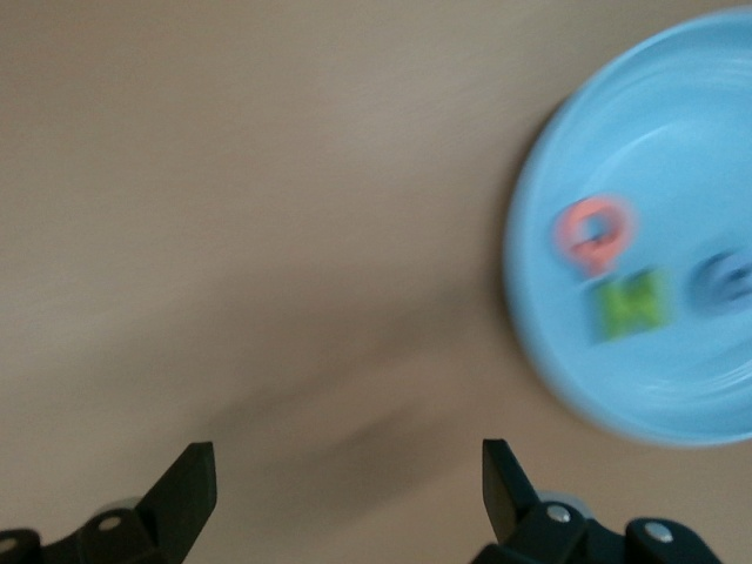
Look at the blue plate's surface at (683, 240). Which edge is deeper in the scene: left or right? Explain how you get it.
Normal (right, down, forward): x=0.08, y=0.12, z=-0.99
Result: The right edge
